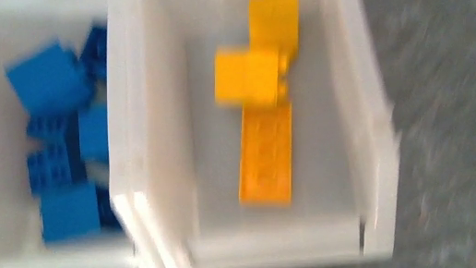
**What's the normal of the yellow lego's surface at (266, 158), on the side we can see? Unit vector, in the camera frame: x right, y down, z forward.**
(-0.18, -0.32, -0.93)

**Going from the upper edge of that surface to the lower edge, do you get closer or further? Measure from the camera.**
Closer.

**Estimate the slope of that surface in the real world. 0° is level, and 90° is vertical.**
2 deg.

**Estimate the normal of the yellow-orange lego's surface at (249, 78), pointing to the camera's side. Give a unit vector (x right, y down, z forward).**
(-0.10, 0.05, -0.99)

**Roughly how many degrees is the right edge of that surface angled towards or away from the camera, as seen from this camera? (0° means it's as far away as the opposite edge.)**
4 deg towards the camera.

